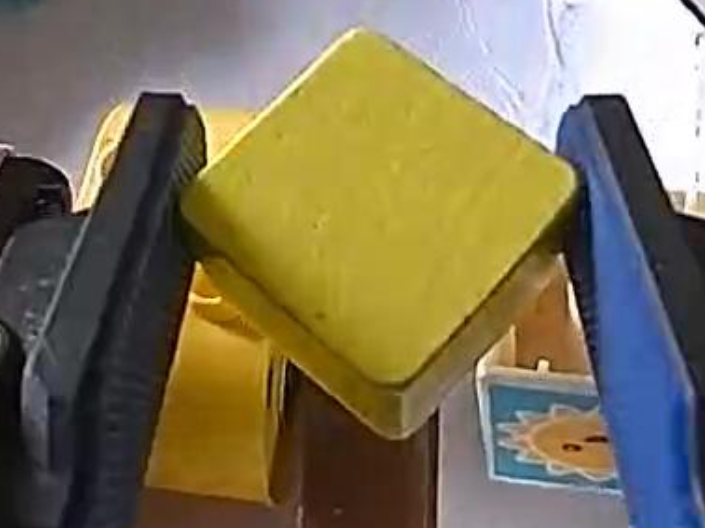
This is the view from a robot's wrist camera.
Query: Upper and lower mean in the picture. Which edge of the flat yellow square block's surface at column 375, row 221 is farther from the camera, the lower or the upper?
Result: upper
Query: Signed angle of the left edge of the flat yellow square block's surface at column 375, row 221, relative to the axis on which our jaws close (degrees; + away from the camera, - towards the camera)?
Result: 3
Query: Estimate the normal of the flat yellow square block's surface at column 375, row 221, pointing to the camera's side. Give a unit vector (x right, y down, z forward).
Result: [-0.07, -0.29, -0.96]
